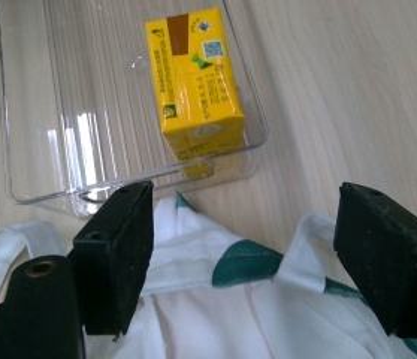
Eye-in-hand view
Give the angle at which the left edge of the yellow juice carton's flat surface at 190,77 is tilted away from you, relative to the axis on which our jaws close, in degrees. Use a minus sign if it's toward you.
5
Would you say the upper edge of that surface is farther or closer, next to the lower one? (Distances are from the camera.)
farther
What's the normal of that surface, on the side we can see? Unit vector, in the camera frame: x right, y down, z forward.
[-0.09, -0.23, -0.97]
